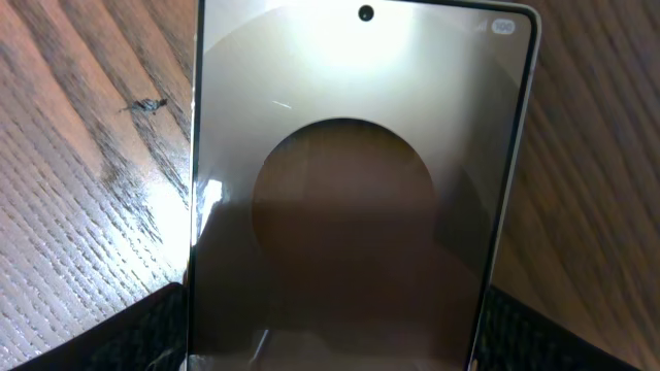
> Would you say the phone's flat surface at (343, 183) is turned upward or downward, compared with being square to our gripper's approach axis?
Up.
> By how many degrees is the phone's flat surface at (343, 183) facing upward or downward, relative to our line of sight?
11 degrees down.
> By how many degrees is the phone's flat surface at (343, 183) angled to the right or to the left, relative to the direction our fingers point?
0 degrees.
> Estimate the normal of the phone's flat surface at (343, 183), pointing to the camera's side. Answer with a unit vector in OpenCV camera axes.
(-0.02, 0.19, -0.98)
